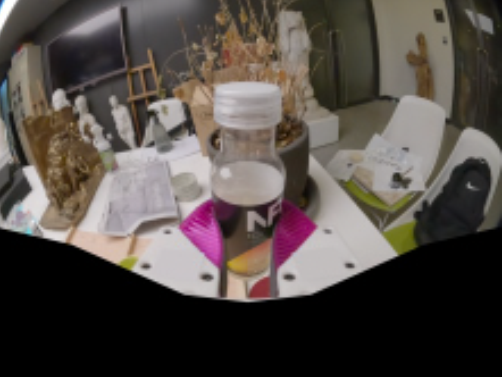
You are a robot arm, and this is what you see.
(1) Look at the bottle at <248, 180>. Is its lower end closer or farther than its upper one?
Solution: Farther.
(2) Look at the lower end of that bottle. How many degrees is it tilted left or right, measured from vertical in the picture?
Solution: 0 deg.
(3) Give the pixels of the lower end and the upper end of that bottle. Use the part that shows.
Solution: <248, 276> and <248, 82>
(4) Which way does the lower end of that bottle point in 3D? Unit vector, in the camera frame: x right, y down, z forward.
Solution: x=0.00, y=0.84, z=0.55
